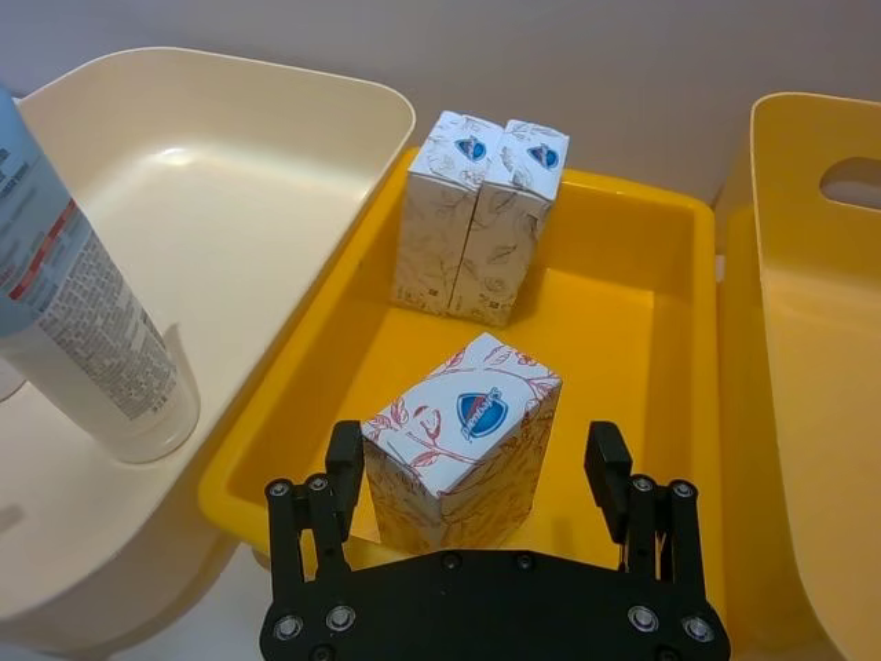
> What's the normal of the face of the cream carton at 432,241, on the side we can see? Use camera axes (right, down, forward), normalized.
x=-0.25, y=0.75, z=-0.61
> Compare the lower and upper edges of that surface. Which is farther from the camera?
lower
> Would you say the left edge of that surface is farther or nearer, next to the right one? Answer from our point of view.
farther
